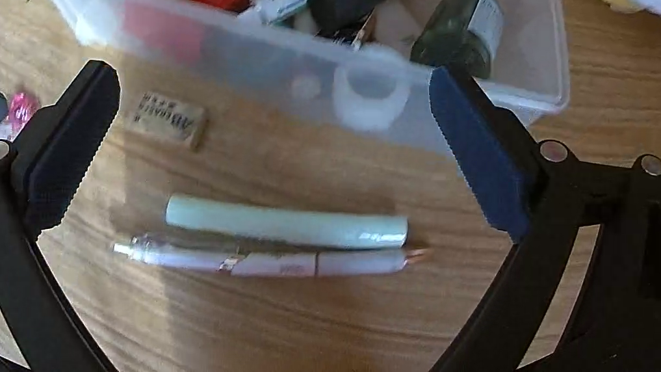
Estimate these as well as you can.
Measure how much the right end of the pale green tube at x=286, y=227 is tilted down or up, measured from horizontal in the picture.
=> Down by 6°
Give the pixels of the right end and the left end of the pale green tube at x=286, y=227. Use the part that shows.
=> x=407, y=232 and x=167, y=207
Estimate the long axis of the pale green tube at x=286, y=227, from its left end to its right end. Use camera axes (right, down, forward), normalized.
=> [0.99, 0.08, 0.06]
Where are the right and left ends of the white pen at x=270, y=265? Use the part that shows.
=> x=428, y=255 and x=113, y=244
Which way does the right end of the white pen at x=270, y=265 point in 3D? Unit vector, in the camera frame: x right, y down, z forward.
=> [1.00, -0.01, 0.07]
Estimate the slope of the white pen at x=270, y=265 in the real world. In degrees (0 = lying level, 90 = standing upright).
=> 0°
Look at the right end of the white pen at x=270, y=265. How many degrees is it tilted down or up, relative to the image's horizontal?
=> Down by 2°
